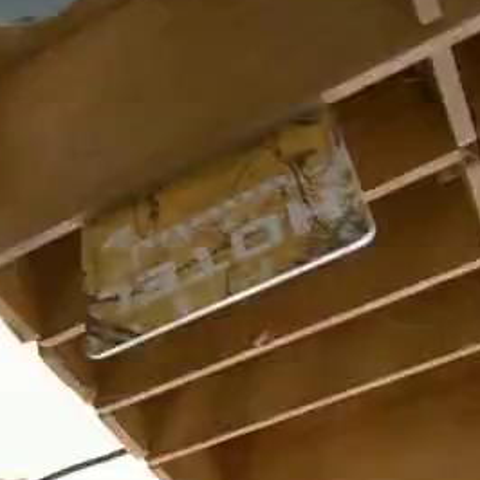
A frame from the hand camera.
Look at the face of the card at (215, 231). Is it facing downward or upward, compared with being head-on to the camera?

up

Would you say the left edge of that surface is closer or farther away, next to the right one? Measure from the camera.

farther away

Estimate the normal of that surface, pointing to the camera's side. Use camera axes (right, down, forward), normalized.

(-0.40, -0.65, -0.64)

